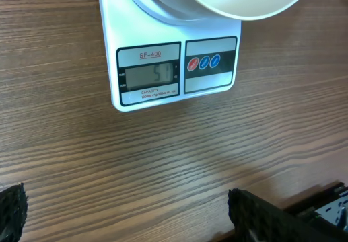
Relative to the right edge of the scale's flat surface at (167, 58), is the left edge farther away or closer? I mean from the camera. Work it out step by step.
Normal (right, down, forward): x=0.52, y=0.35, z=-0.78
Result: closer

